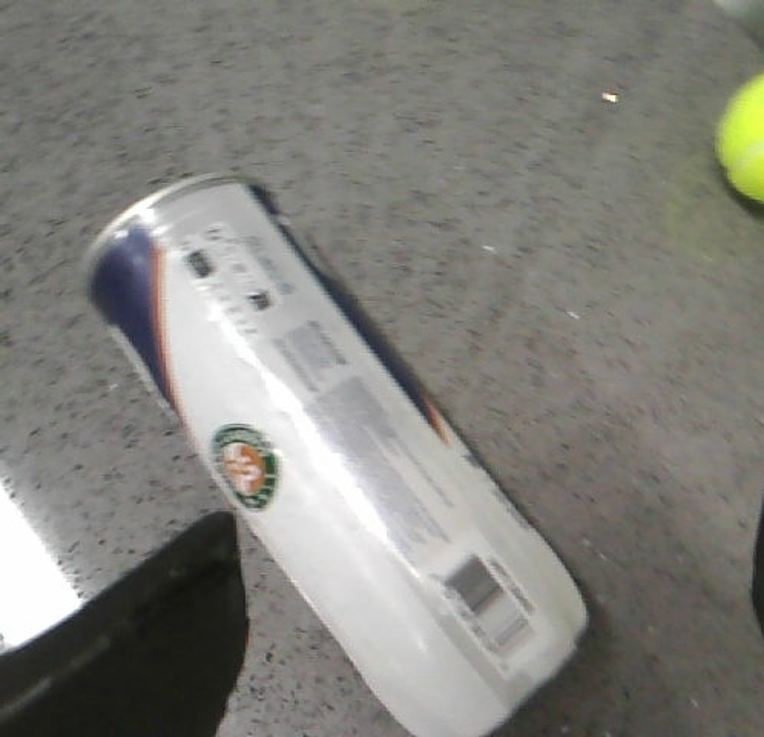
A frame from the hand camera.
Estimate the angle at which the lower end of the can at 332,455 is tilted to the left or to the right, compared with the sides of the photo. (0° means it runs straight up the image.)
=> 38 degrees to the right
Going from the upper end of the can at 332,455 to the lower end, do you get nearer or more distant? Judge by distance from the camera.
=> nearer
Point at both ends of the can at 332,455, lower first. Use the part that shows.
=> 521,704 and 136,203
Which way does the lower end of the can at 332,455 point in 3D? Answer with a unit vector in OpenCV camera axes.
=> [0.60, 0.77, -0.21]
